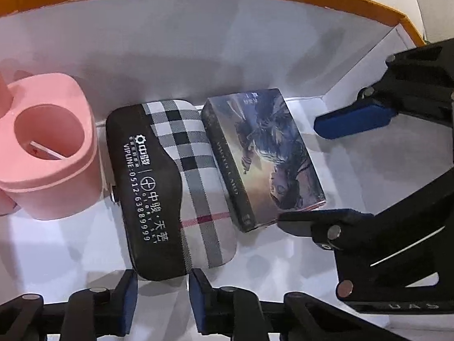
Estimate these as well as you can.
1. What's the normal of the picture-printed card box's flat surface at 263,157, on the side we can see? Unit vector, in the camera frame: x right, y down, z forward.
x=0.31, y=-0.30, z=-0.90
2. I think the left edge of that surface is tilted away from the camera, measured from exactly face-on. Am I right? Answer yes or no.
No.
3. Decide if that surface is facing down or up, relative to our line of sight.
Up.
